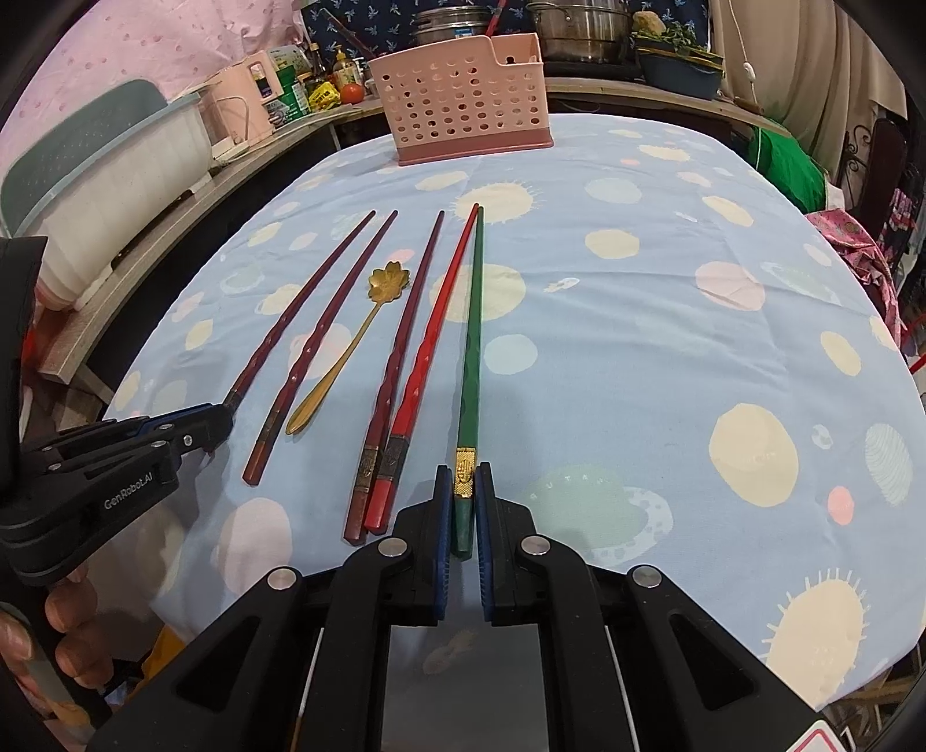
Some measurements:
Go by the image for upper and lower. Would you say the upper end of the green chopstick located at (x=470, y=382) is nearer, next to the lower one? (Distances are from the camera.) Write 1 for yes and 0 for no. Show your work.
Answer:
Ends: upper (x=481, y=206); lower (x=459, y=559)
Axis, lower to upper (right, down, forward): [0.06, -0.78, 0.62]
Result: 0
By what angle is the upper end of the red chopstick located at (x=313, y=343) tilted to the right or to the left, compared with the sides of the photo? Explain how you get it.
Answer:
Ends: upper (x=396, y=211); lower (x=248, y=484)
Result: to the right by 28°
